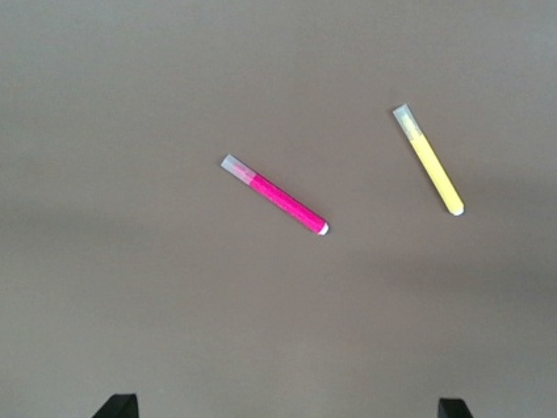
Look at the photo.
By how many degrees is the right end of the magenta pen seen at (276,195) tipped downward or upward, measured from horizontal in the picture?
35° downward

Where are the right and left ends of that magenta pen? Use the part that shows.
(327,231) and (224,159)

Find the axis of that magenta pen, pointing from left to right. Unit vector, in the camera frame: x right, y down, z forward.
[0.82, 0.57, 0.01]

